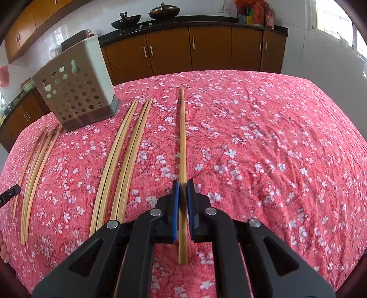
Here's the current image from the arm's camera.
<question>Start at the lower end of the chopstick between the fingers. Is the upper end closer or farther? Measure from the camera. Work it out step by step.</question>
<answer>Ends: upper [183, 86]; lower [182, 264]
Axis, lower to upper (right, down, forward): [0.00, -0.77, 0.64]
Result: Farther.</answer>
